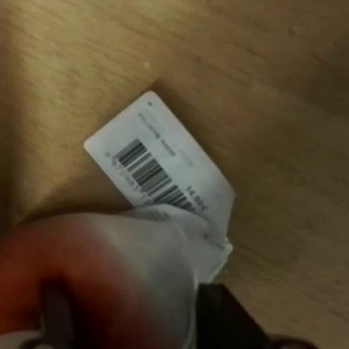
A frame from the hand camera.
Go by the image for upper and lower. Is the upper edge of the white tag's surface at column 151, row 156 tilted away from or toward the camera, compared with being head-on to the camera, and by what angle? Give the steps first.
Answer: Normal (right, down, forward): x=-0.30, y=0.24, z=-0.92
Result: 13 degrees toward the camera
